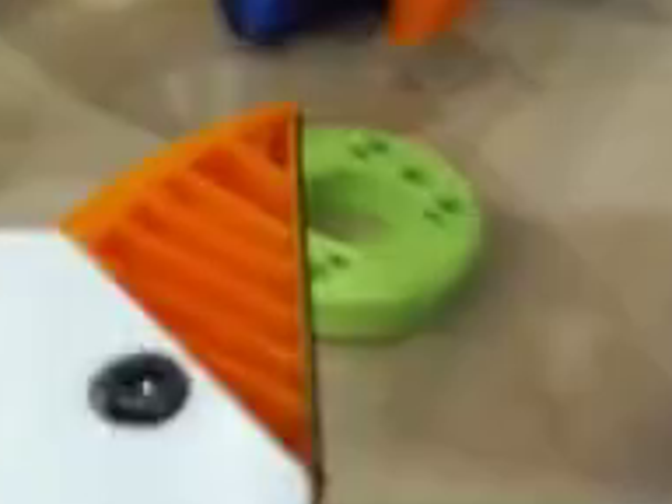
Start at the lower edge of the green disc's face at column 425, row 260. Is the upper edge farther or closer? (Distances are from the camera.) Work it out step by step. Normal (right, down, forward): (0.07, -0.50, -0.87)
Result: Farther.
